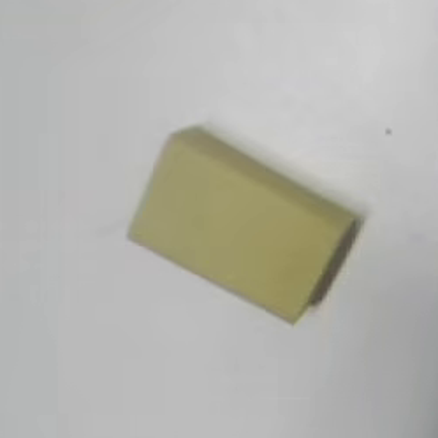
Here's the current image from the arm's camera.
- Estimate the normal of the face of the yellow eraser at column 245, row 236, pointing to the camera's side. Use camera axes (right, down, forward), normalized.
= x=-0.36, y=0.22, z=-0.91
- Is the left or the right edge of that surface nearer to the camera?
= right
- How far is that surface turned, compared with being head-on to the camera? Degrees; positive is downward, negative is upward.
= 15
